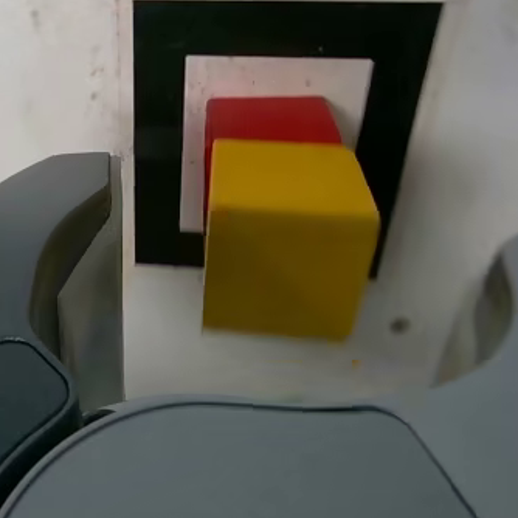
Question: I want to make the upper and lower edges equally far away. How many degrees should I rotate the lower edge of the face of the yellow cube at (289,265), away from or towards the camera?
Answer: Turn it 33° towards the camera

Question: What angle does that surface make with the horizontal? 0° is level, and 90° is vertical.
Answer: 2°

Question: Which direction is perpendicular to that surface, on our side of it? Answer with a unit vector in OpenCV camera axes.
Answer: x=0.06, y=0.53, z=-0.85

